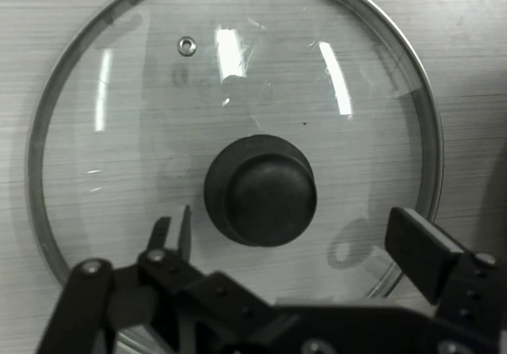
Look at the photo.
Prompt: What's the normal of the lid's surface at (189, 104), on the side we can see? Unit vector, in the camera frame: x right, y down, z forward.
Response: (0.21, 0.18, -0.96)

